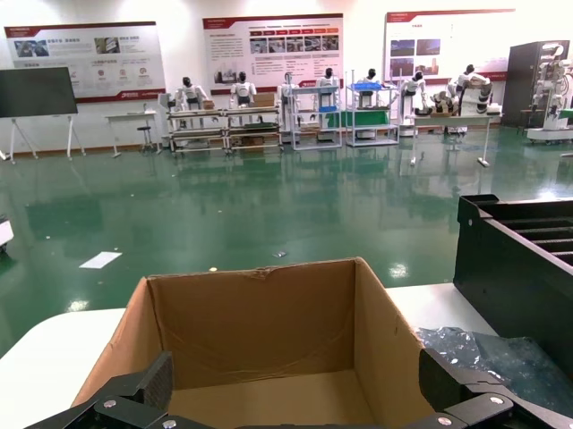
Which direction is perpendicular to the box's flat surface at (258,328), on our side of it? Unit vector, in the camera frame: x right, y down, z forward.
x=0.10, y=0.33, z=-0.94
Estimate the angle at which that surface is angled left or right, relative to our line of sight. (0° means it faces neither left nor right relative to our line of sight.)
right by 2 degrees
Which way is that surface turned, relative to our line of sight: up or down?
down
